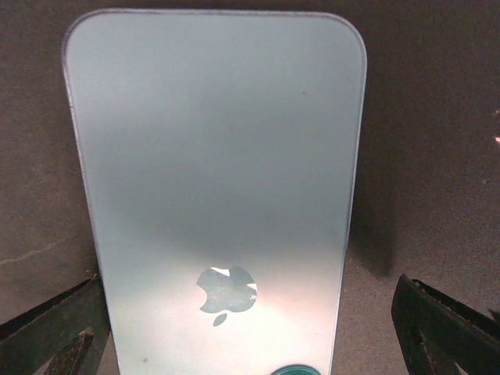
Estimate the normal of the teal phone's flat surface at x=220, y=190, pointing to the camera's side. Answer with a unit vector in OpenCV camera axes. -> [0.09, 0.29, -0.95]
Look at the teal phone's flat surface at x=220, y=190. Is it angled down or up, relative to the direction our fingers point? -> Up.
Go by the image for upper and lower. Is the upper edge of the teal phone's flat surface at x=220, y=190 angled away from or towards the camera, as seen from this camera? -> Towards.
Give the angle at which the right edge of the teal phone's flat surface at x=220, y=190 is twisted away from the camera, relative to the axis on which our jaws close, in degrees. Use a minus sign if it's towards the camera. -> 6
